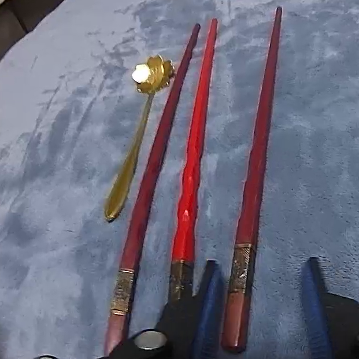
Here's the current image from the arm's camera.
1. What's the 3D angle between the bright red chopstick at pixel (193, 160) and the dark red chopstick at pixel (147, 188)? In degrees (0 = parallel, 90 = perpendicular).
3°
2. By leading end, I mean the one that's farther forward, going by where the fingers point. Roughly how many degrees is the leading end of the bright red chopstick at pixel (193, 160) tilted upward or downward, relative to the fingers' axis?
up by 37°
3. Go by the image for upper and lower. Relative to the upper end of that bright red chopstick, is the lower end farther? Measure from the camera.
no
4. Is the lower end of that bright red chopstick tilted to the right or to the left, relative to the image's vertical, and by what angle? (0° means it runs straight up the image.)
left by 7°
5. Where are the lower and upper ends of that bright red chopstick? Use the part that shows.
(179, 303) and (214, 19)
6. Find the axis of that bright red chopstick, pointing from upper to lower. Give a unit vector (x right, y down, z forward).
x=-0.11, y=0.78, z=-0.61
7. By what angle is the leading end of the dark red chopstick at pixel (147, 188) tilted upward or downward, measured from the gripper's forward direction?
up by 37°
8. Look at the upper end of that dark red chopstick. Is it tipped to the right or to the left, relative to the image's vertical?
right
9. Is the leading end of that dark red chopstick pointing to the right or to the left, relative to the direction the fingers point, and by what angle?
right by 1°
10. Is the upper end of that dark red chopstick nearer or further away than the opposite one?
further away
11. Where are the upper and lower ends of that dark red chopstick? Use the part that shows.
(198, 24) and (113, 356)
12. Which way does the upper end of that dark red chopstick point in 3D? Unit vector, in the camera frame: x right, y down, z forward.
x=0.16, y=-0.78, z=0.61
